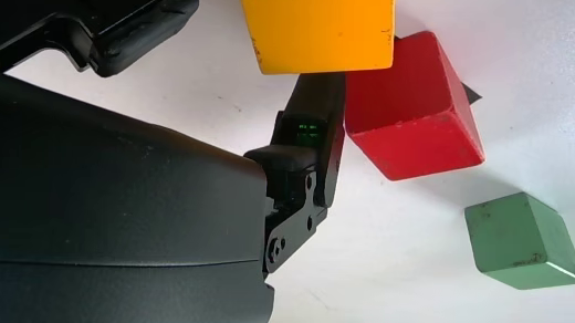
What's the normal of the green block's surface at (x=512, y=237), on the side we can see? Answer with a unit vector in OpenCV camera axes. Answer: (-0.75, -0.32, -0.57)
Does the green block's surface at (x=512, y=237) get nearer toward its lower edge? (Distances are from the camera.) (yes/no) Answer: Yes
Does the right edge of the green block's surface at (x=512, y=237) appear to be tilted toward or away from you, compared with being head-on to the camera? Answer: Toward
